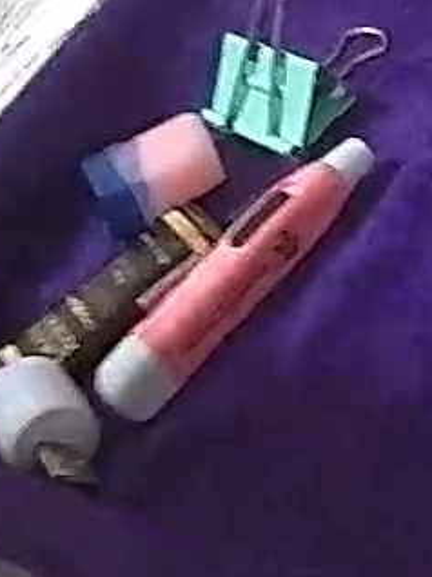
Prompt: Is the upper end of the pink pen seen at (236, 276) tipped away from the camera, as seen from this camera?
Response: yep

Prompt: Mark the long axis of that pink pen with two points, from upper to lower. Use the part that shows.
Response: (366, 147) and (112, 410)

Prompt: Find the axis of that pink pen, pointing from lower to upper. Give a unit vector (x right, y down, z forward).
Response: [0.69, -0.69, 0.24]

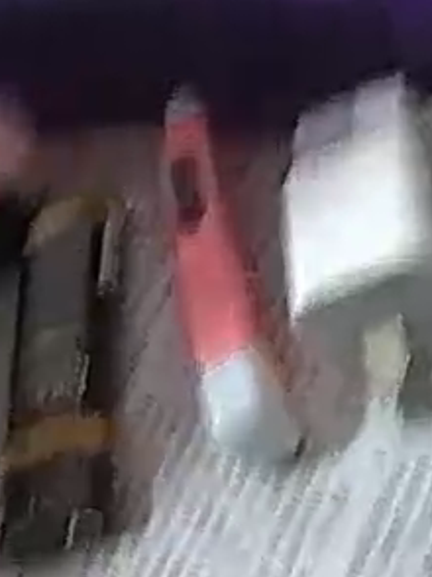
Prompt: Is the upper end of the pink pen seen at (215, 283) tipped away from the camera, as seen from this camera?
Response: yep

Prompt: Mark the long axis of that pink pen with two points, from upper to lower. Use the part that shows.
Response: (174, 94) and (266, 470)

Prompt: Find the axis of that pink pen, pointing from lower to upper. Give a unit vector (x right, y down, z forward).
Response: [-0.19, -0.72, 0.66]

